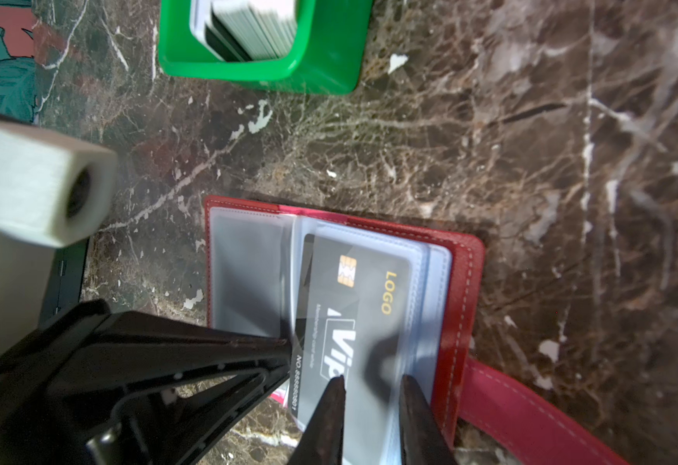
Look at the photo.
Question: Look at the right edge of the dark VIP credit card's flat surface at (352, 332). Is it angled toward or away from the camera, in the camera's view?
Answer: Toward the camera

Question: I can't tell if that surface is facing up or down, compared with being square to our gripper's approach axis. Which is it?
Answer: Up

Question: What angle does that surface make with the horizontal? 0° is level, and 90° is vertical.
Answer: 4 deg

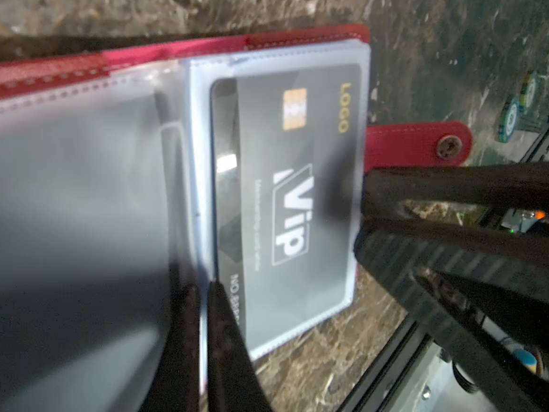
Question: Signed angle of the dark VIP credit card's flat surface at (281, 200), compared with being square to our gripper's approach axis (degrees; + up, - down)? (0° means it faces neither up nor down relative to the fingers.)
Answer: 14

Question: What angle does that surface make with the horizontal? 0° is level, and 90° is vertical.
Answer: 9 deg

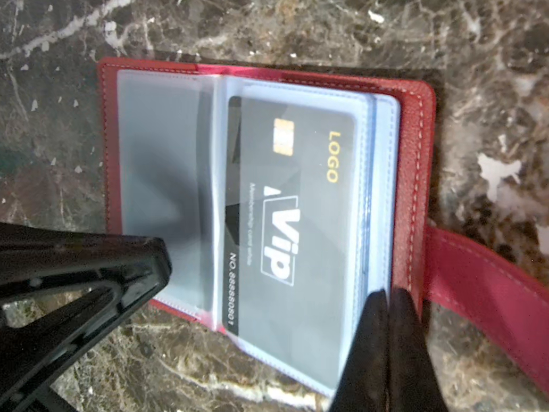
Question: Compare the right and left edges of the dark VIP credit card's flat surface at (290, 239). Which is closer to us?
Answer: The right edge

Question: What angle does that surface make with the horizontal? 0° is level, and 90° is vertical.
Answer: 1 deg

